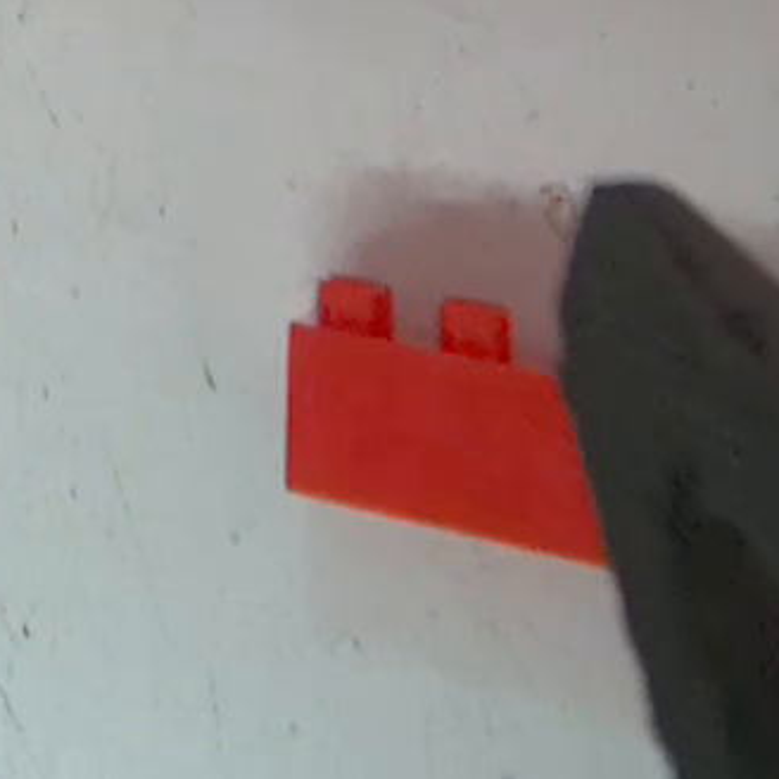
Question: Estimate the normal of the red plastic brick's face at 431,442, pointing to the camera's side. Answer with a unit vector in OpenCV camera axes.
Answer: (-0.08, 0.03, -1.00)

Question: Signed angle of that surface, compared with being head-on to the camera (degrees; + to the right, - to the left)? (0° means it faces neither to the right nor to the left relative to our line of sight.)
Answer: -4

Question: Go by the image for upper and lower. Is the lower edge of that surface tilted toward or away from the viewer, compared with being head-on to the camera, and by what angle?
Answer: 3° away

